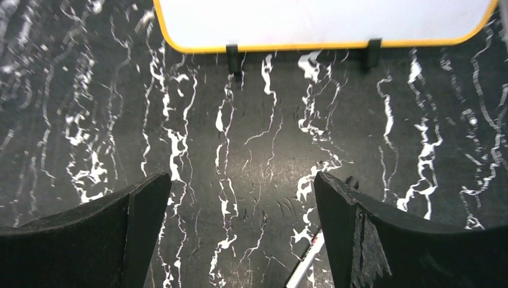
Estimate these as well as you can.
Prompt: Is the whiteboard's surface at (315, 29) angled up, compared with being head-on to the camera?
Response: Nope

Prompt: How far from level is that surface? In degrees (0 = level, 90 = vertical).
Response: 53 degrees

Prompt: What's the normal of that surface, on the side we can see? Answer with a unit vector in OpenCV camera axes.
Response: [-0.03, 0.65, -0.76]

